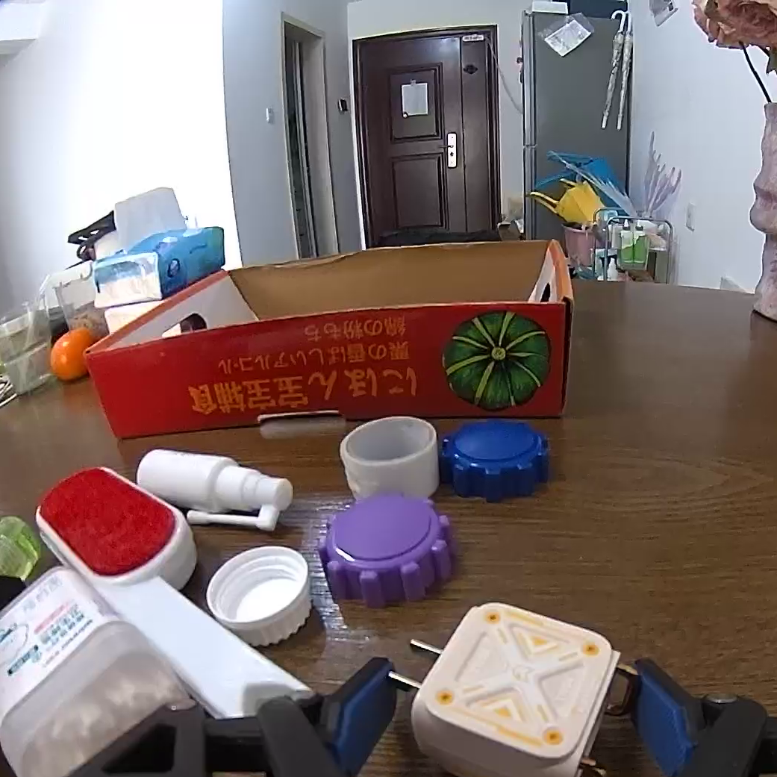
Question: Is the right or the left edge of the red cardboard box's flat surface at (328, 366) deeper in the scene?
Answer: The left edge

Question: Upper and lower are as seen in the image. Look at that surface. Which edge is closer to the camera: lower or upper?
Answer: The upper edge

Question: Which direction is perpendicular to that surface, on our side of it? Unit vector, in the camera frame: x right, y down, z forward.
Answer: x=-0.21, y=0.46, z=-0.86

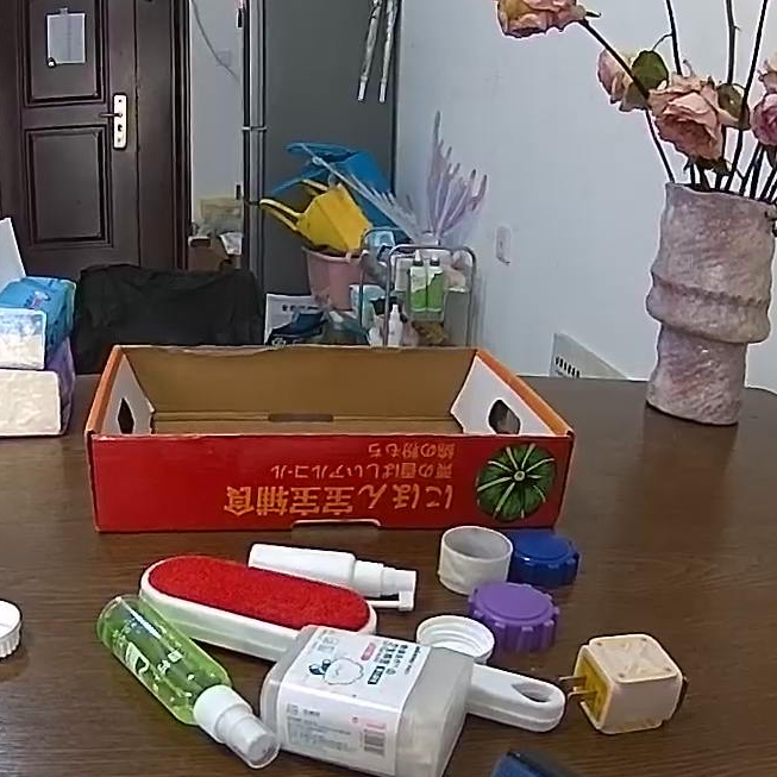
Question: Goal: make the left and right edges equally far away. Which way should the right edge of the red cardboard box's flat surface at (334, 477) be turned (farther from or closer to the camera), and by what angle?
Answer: Turn it closer to the camera by 9 degrees

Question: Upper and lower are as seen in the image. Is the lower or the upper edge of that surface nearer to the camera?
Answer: The upper edge

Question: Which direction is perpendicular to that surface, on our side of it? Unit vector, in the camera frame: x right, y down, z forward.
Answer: x=0.19, y=0.36, z=-0.91

